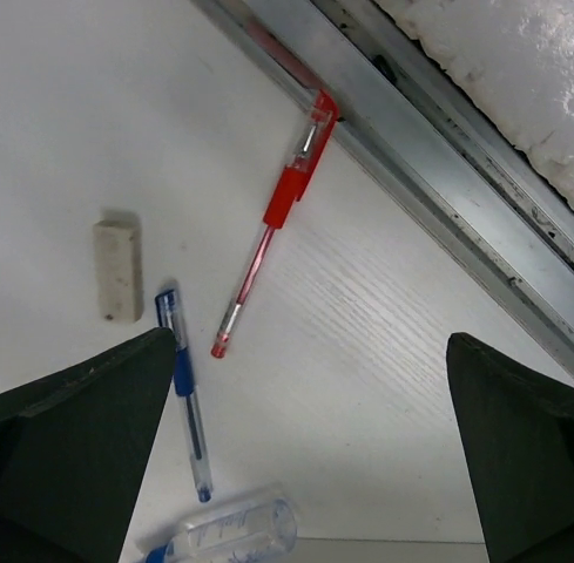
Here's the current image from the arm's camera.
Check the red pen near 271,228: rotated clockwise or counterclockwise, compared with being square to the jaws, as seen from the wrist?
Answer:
clockwise
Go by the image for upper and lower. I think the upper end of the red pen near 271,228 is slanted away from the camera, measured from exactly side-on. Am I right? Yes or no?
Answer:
no
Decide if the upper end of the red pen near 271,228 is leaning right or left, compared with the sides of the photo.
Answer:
right
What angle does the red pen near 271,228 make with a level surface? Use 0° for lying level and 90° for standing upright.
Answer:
1°
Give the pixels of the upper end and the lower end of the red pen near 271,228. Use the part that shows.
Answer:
333,96 and 213,356
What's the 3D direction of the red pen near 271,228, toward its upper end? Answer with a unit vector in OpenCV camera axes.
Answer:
x=0.41, y=-0.81, z=-0.43
